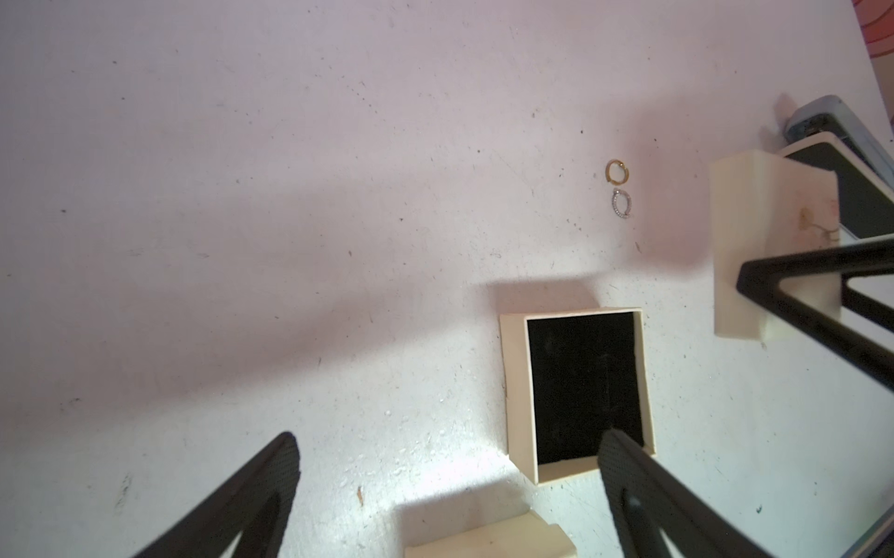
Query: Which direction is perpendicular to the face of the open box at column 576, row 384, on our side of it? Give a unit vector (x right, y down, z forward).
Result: [0.16, -0.06, -0.98]
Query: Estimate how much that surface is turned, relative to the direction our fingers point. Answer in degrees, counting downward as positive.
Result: -31
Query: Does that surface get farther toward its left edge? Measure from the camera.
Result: no
